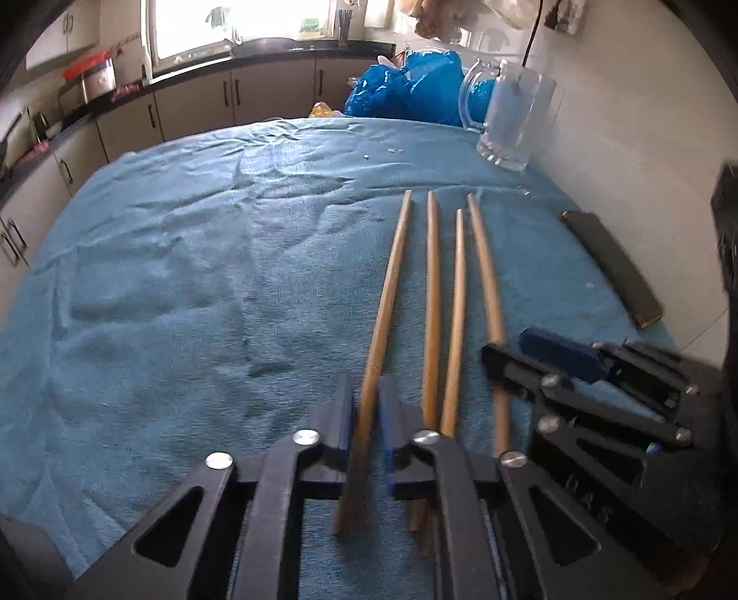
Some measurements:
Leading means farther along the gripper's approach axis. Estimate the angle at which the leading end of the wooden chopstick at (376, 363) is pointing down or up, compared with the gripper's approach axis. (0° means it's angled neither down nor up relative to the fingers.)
Up by 40°
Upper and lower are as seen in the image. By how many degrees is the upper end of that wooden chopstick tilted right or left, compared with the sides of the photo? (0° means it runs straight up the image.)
Right by 11°
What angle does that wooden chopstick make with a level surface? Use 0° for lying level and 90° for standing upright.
1°
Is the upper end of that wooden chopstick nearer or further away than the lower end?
Further away
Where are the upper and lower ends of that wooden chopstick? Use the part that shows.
(406, 189) and (340, 534)
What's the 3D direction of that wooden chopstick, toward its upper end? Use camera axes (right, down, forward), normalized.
[0.18, -0.79, 0.59]
